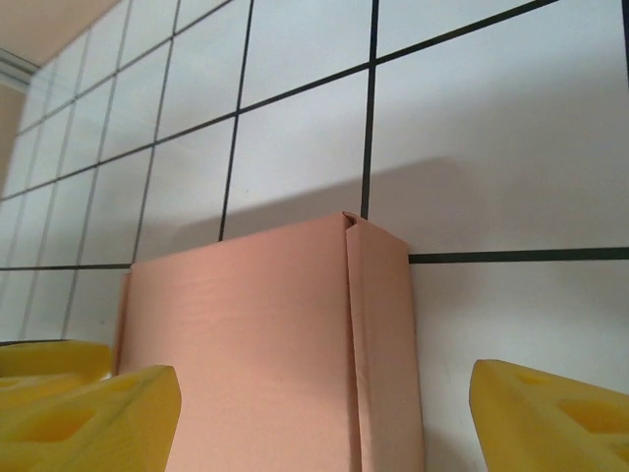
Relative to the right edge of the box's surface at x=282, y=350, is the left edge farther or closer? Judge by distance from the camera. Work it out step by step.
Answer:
Normal (right, down, forward): x=-0.61, y=-0.20, z=-0.77
Result: Farther
